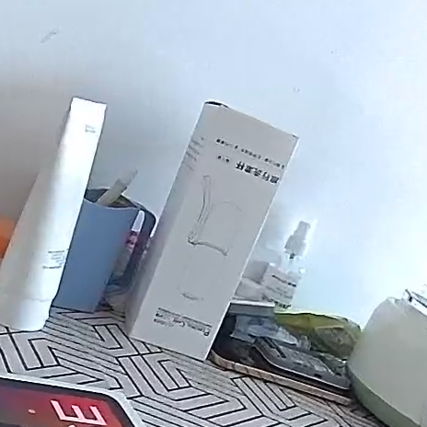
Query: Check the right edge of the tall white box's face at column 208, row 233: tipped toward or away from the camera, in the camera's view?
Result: away from the camera
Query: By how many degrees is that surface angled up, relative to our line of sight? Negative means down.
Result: -13
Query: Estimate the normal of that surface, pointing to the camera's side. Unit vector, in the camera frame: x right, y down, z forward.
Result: x=0.16, y=0.19, z=-0.97
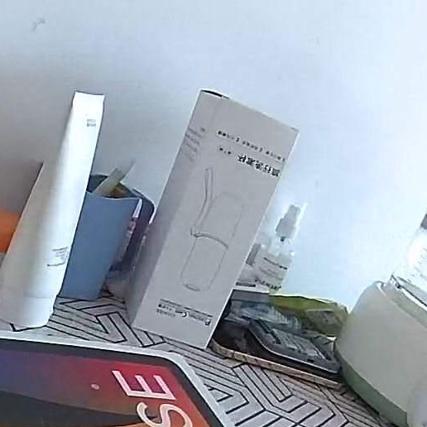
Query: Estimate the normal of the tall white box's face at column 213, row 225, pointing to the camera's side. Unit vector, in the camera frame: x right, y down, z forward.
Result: x=0.22, y=0.26, z=-0.94
